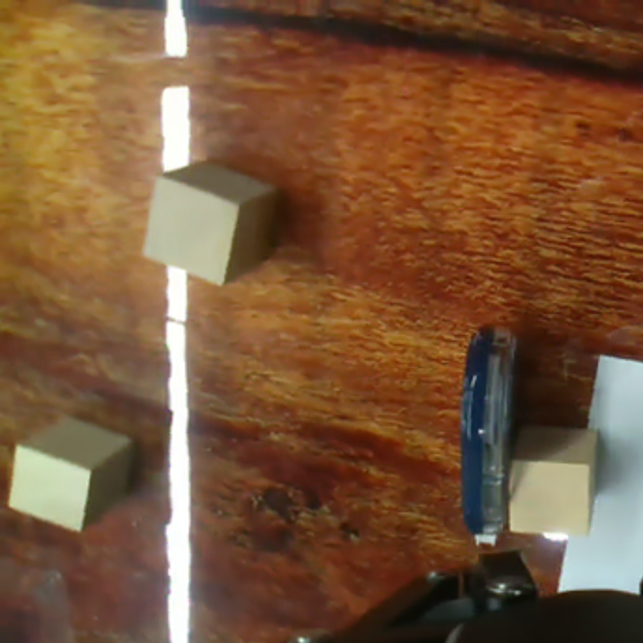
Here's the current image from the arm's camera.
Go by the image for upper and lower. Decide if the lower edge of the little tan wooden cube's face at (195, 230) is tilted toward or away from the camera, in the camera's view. away from the camera
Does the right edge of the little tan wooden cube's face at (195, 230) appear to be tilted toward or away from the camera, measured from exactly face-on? toward the camera
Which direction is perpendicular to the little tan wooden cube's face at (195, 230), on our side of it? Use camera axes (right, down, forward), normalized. x=-0.39, y=0.29, z=-0.87
